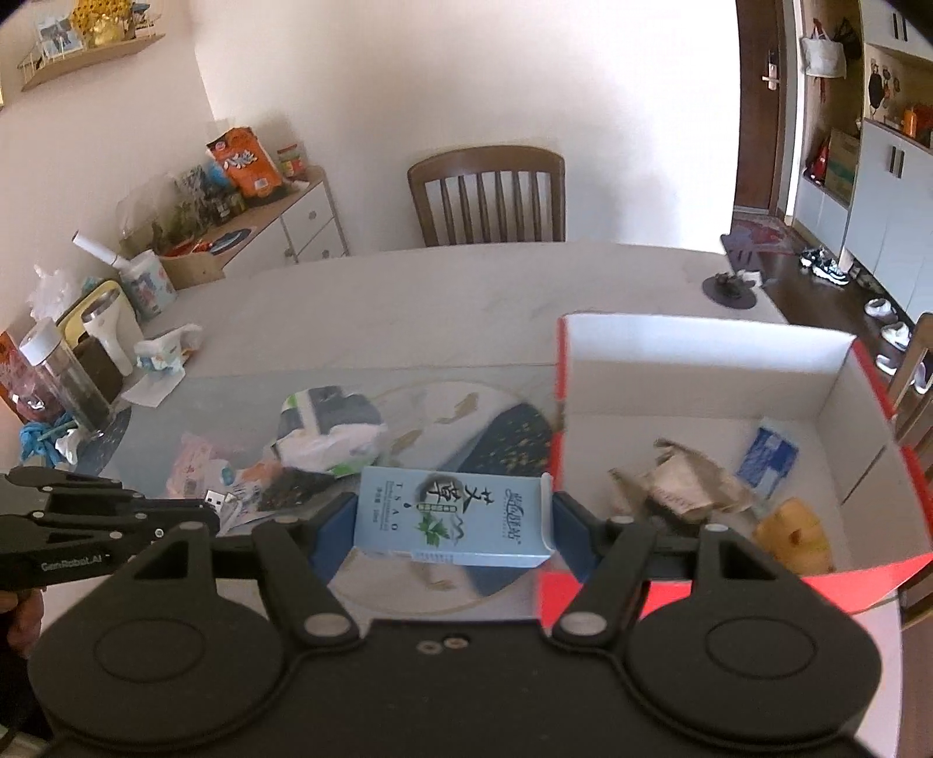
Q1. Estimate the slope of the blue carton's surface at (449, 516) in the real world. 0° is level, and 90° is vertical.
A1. 17°.

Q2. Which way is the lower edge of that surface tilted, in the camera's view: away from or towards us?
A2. Towards us.

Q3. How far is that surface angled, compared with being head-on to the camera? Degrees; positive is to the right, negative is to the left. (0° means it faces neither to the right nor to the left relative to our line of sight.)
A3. 0

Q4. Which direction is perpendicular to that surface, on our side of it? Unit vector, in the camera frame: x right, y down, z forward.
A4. (0.03, -0.56, -0.83)

